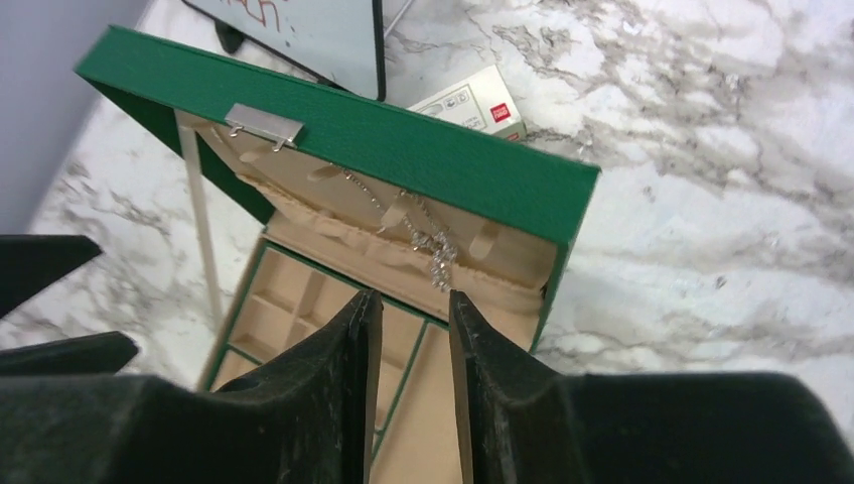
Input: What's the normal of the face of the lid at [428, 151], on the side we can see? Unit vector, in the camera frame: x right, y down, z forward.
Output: x=-0.18, y=-0.35, z=-0.92
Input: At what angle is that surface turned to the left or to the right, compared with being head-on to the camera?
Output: 12° to the left
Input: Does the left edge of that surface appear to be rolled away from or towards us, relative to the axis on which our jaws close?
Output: away from us
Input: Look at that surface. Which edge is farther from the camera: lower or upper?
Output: the upper edge
